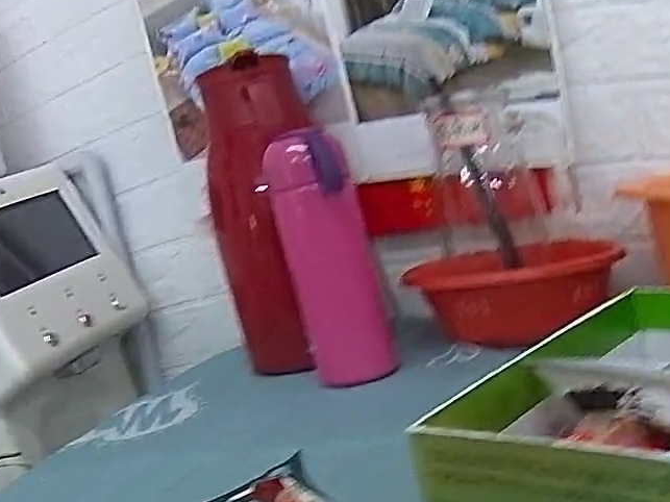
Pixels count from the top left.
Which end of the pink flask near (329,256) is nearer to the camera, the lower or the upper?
Upper.
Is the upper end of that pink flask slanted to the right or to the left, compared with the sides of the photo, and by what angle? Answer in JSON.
{"direction": "left", "degrees": 16}
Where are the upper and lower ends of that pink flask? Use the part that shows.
(293,131) and (364,382)
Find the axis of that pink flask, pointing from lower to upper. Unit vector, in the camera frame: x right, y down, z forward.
[-0.25, -0.96, -0.14]
